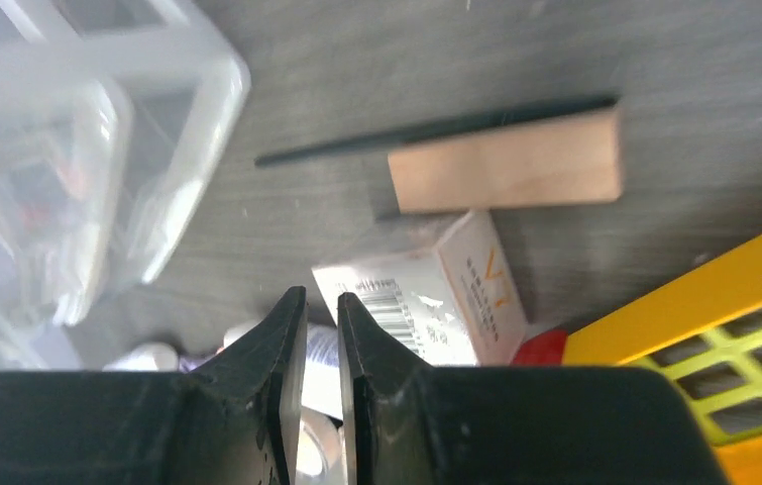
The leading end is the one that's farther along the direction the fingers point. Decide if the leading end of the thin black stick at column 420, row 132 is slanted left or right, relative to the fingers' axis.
left

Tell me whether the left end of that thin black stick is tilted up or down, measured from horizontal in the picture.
down

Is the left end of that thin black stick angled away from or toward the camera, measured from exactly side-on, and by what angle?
away from the camera by 33 degrees

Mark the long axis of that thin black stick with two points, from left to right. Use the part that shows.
column 254, row 162 and column 618, row 98

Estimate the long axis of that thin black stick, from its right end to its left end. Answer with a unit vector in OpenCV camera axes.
(-0.83, 0.00, 0.56)

